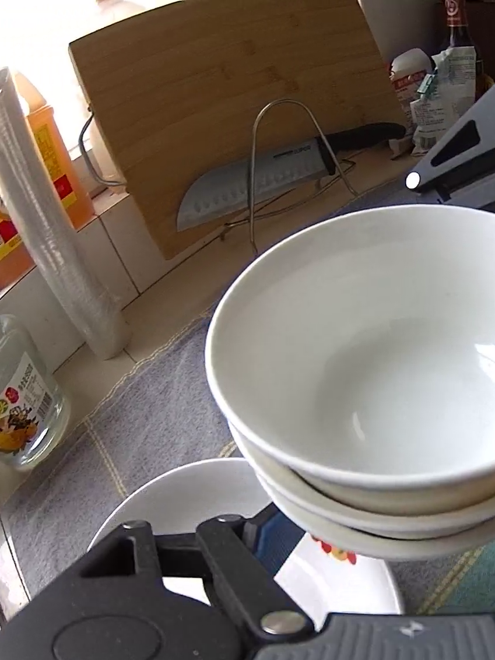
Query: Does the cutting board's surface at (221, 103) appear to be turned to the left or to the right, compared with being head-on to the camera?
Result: Right
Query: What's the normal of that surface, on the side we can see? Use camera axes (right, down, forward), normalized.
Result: x=0.39, y=0.11, z=-0.91
